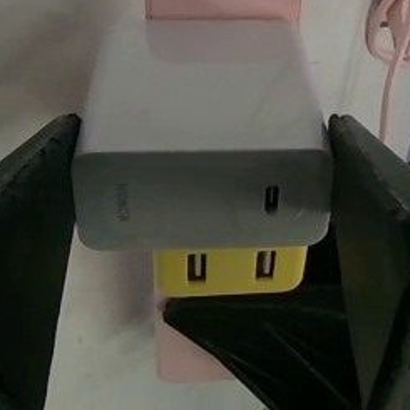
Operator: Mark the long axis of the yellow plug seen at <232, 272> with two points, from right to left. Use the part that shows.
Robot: <308, 267> and <155, 276>
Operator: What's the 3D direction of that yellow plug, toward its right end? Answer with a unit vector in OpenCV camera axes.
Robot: x=1.00, y=-0.04, z=0.04
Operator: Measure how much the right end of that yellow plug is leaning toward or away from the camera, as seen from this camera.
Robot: away by 4°
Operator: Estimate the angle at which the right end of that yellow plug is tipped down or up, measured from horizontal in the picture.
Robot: up by 3°
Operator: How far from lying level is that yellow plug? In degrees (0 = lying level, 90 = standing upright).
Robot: 54°
